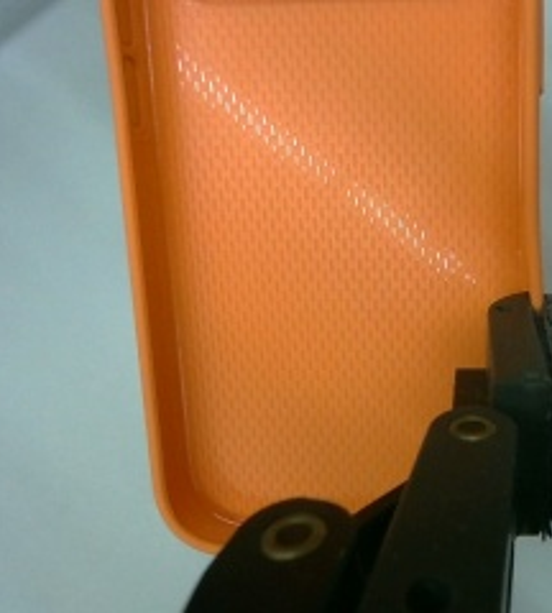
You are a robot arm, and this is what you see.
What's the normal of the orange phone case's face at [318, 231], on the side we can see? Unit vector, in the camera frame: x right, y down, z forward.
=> x=-0.34, y=0.17, z=-0.93
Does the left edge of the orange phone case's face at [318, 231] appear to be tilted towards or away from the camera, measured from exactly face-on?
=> away from the camera
